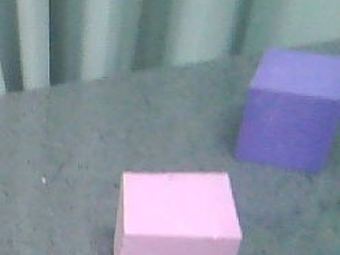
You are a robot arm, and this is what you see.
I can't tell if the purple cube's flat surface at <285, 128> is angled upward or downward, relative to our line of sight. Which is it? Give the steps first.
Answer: Normal (right, down, forward): (-0.26, 0.49, -0.83)
Result: down
